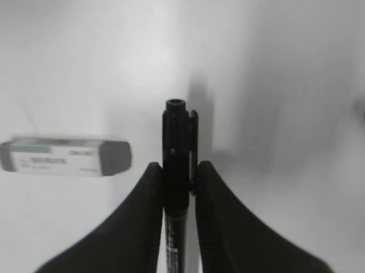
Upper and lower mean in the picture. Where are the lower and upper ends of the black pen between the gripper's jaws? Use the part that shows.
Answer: 175,272 and 180,99
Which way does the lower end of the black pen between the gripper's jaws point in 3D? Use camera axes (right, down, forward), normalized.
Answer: (-0.03, 0.94, 0.35)
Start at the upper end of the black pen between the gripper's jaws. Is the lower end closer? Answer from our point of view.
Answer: no
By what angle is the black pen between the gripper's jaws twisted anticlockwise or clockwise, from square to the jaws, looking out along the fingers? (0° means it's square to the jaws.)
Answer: clockwise by 2°
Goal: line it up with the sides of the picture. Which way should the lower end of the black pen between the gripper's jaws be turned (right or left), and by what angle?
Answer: turn it right by 2°
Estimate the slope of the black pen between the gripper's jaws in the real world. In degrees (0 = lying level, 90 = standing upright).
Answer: 3°
